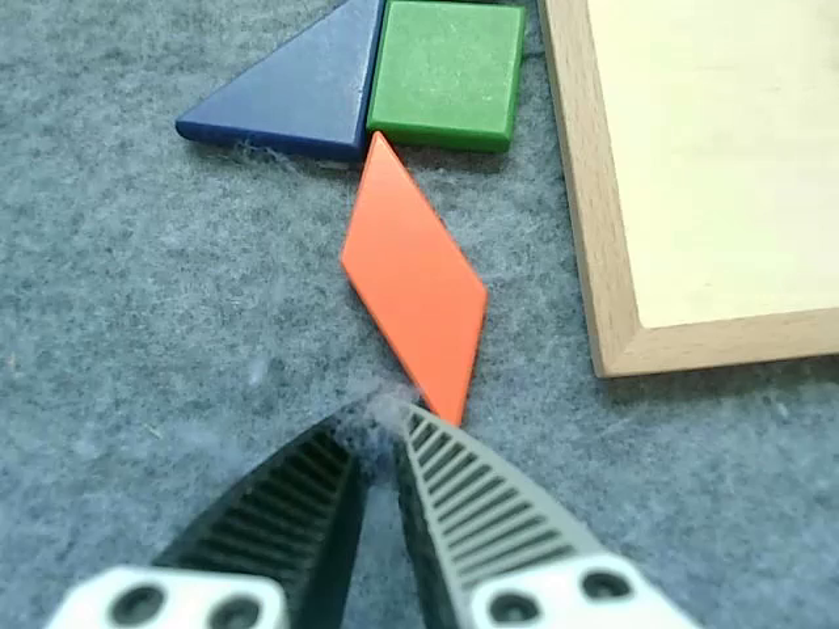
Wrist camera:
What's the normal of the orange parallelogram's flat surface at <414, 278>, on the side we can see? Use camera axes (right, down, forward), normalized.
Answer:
(-0.04, -0.16, -0.99)
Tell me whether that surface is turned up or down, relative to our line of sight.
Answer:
Up
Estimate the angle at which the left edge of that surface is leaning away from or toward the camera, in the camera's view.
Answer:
3° away
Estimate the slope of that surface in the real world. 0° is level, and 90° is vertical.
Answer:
2°
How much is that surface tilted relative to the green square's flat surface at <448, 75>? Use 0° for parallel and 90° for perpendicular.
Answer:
0°
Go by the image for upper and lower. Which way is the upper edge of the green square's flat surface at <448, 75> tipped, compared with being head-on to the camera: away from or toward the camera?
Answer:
Away
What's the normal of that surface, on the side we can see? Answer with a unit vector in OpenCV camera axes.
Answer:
(-0.03, -0.16, -0.99)
